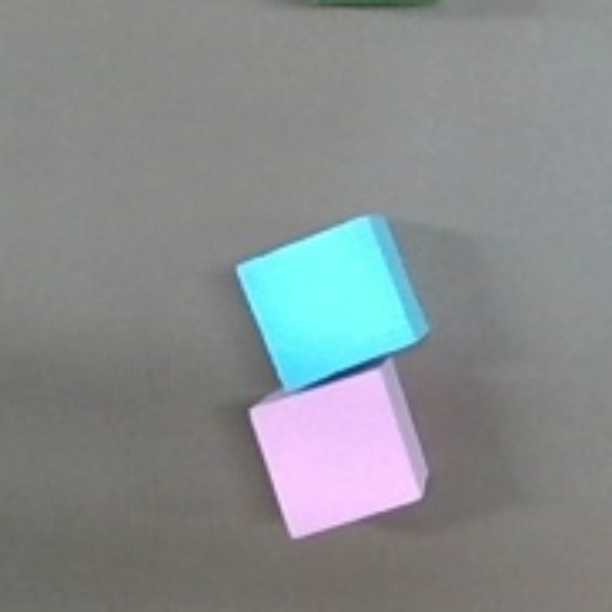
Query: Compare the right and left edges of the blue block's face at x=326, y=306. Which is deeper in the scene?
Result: Left.
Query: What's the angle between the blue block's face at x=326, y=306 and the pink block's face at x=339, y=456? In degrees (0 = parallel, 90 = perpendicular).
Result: 3 degrees.
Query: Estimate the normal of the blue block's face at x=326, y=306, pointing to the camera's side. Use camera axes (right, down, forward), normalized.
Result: x=-0.25, y=0.07, z=-0.97
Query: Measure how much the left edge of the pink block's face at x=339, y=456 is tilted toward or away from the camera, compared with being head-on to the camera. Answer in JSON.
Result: {"direction": "away", "degrees": 13}
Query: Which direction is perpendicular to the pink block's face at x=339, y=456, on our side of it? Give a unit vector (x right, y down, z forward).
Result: x=-0.24, y=0.03, z=-0.97
